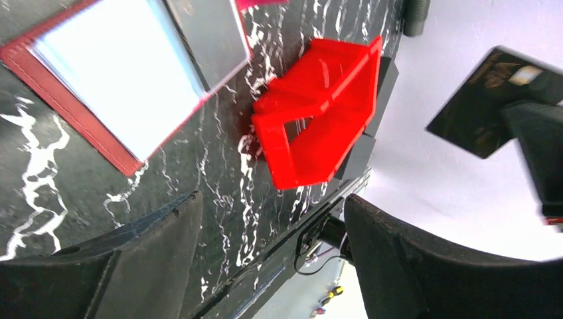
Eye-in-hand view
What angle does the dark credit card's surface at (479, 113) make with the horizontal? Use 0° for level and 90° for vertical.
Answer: 86 degrees.
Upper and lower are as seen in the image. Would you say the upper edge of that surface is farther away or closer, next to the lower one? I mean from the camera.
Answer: Closer.
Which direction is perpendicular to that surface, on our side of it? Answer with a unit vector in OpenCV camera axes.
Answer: x=-0.57, y=0.55, z=-0.61
